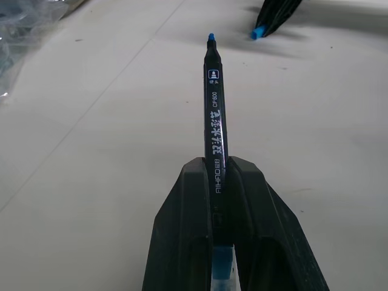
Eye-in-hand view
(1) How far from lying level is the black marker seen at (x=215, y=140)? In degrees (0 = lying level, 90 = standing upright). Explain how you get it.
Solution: Ends: lower (x=219, y=244); upper (x=211, y=33)
Axis, upper to lower (right, down, forward): (-0.01, 0.90, -0.43)
Up: (-0.14, -0.56, -0.81)
Result: 9°
